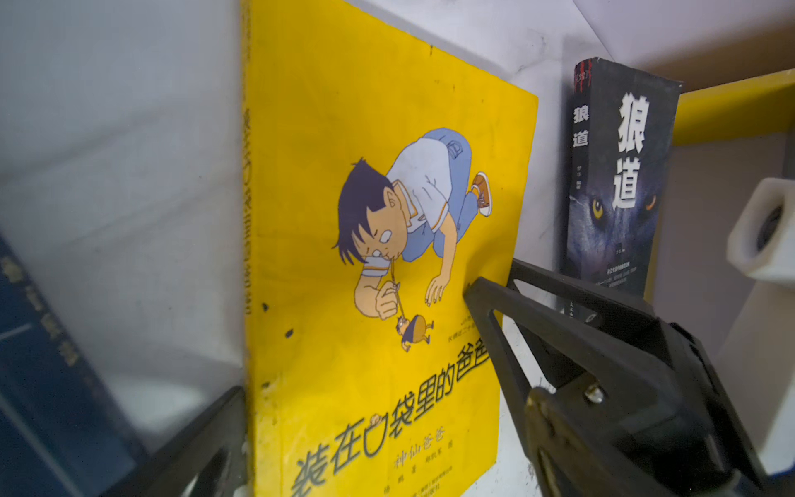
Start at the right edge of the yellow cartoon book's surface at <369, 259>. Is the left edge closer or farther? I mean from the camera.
Closer.

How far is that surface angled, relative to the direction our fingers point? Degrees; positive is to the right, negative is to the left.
37

